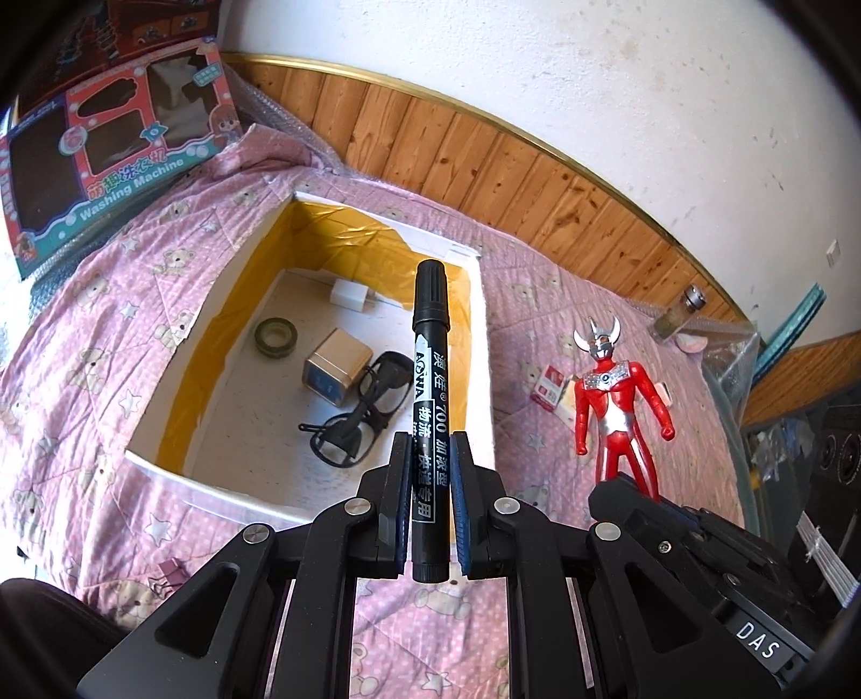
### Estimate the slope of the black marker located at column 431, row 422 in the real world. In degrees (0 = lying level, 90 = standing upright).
12 deg

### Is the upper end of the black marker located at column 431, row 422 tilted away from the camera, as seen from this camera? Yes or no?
yes

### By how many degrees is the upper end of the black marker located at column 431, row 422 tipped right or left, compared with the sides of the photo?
0 deg

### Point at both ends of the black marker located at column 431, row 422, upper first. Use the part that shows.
column 430, row 259 and column 430, row 583

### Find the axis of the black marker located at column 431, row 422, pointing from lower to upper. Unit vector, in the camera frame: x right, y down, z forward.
x=0.00, y=-0.90, z=0.44

